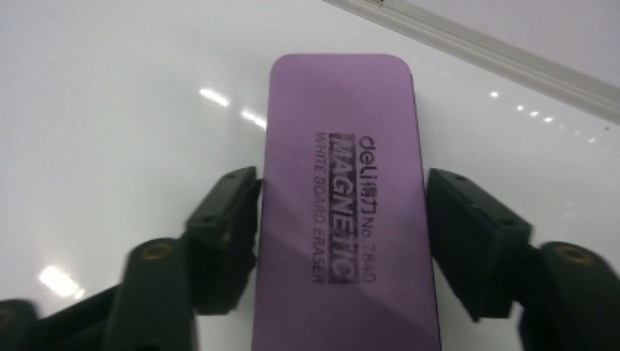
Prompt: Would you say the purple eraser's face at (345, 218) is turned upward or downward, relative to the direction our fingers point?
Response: upward

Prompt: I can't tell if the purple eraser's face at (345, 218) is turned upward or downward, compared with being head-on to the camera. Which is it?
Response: upward

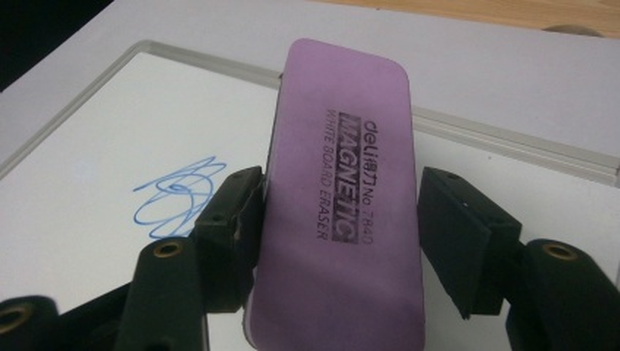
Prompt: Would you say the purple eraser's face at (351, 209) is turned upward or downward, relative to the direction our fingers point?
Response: upward

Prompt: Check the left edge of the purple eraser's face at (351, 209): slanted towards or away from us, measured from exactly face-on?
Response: towards us

